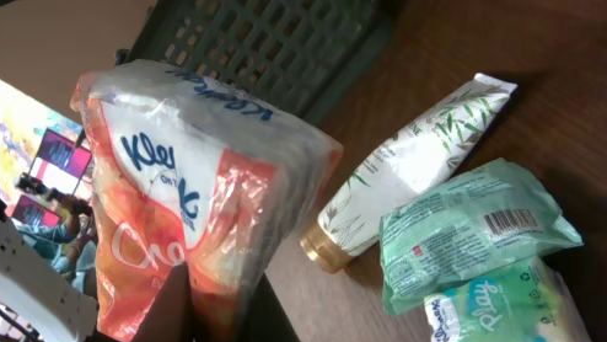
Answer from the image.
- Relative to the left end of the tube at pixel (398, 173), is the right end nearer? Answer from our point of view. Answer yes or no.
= Yes.
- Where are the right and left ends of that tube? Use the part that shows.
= (501, 75) and (309, 256)
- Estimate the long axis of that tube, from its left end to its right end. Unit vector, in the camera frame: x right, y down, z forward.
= [0.65, -0.71, -0.27]
